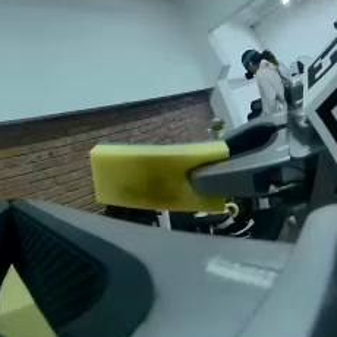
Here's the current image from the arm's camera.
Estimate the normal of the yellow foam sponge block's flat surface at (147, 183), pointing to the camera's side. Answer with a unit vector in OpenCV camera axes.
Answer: [-0.08, 0.40, -0.91]
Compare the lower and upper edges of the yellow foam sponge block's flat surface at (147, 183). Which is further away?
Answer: lower
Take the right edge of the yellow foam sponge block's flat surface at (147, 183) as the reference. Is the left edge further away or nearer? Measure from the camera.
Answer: further away
